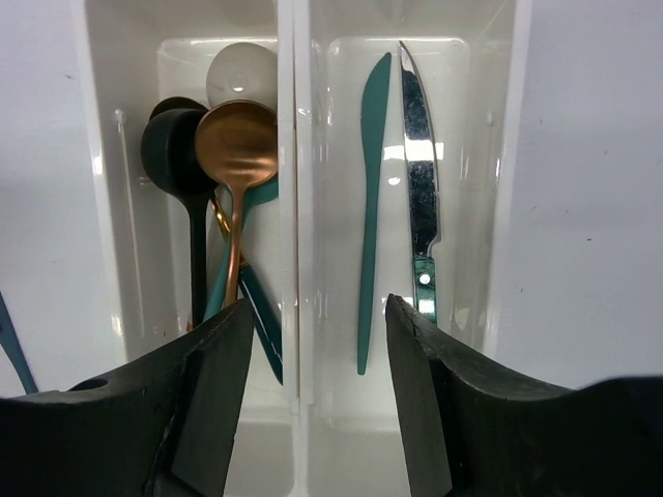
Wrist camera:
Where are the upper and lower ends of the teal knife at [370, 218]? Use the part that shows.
[377, 53] and [362, 374]
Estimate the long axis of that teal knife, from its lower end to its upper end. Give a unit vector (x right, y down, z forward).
x=0.03, y=-0.98, z=-0.19
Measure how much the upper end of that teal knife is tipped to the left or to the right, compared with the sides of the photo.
To the right by 3 degrees.
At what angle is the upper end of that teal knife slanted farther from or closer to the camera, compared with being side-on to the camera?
Closer to the camera by 8 degrees.
